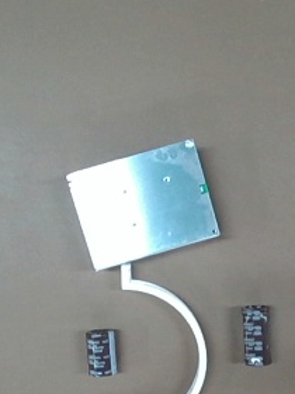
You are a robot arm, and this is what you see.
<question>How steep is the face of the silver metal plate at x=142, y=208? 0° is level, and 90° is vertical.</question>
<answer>2°</answer>
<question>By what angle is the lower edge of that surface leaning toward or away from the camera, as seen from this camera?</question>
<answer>Toward by 1°</answer>
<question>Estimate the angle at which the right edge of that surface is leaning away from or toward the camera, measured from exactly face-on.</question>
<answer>Toward by 3°</answer>
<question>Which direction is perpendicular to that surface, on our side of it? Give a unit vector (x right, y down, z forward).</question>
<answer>x=-0.05, y=-0.04, z=-1.00</answer>
